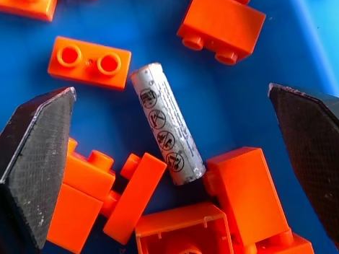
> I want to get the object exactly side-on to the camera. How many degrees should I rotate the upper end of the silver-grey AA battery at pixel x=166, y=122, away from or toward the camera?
Turn it 7 deg away from the camera.
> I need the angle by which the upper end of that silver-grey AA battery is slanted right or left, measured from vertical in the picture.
24 deg left.
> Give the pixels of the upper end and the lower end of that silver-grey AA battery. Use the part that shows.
x=141, y=67 and x=191, y=180
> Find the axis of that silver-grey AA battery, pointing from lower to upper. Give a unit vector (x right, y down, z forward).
[-0.40, -0.91, -0.13]
